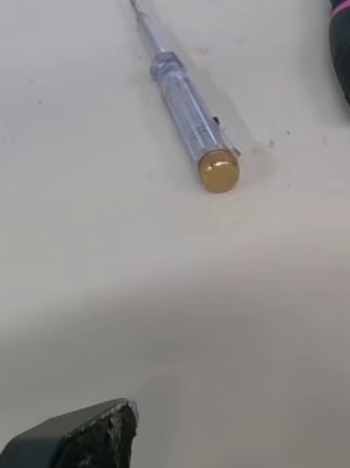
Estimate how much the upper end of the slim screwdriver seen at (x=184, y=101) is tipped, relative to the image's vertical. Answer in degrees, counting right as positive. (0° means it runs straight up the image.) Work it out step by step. Ends: upper (x=132, y=0); lower (x=229, y=190)
Result: -27
